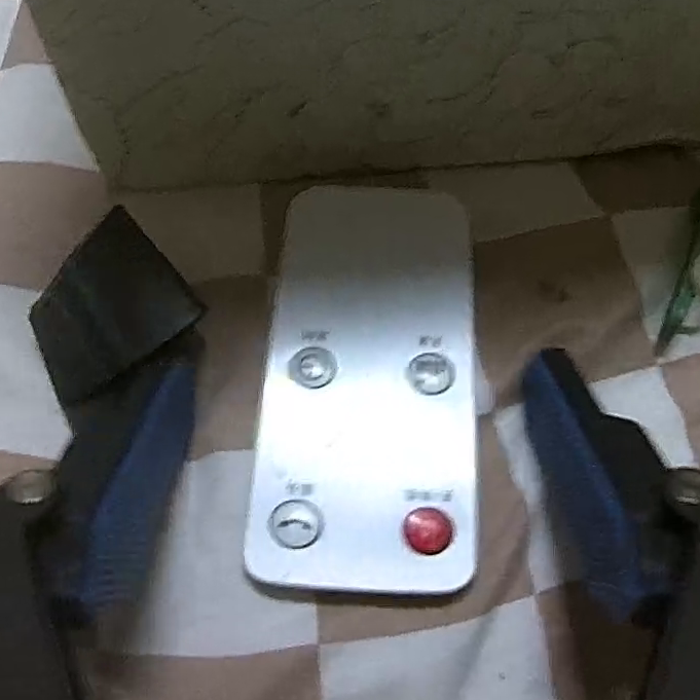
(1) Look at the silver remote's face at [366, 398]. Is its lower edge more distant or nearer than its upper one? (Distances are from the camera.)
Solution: Nearer.
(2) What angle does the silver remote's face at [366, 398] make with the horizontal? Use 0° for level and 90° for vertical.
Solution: 2 degrees.
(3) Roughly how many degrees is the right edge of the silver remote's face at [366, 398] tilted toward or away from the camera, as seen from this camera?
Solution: Away by 2 degrees.
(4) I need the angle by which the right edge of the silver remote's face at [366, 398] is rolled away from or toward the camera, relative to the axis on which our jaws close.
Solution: 0 degrees.
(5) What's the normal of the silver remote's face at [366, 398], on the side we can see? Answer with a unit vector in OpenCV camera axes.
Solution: (0.02, -0.43, -0.90)
